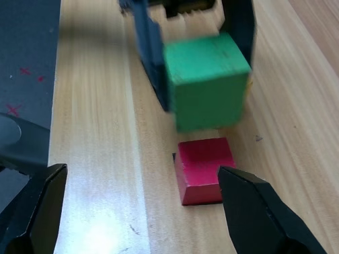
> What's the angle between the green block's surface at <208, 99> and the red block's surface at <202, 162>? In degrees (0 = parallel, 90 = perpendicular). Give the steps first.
Normal (right, down, forward): (0.18, 0.66, -0.73)
Other normal: (0.03, -0.57, -0.82)
Result: 77 degrees
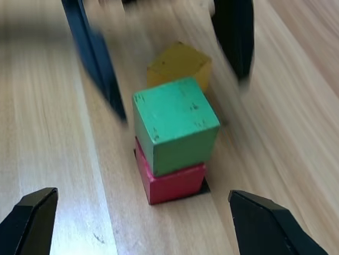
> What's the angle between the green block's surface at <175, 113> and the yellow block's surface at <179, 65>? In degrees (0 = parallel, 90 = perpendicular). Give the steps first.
Normal (right, down, forward): (0.06, -0.62, -0.78)
Other normal: (0.01, -0.60, -0.80)
Result: 4 degrees
